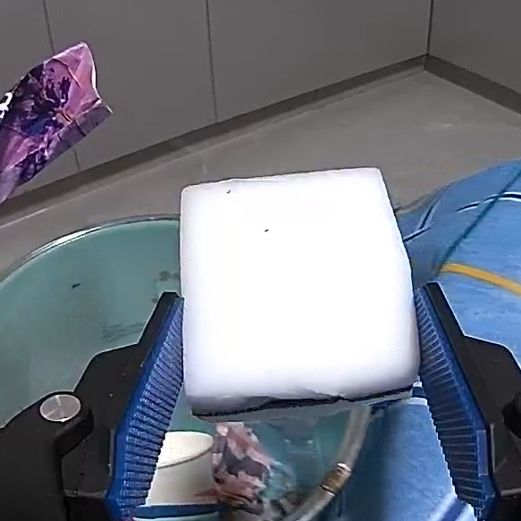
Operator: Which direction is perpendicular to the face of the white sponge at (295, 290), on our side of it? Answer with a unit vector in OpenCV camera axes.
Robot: x=-0.08, y=-0.51, z=-0.86
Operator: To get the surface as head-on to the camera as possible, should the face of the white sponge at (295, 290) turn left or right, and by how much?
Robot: Turn it 2° right.
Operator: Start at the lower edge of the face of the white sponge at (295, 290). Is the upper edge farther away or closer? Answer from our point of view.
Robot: Farther away.
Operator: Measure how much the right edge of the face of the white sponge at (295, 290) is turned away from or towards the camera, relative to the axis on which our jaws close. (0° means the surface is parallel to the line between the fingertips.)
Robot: 2° towards.
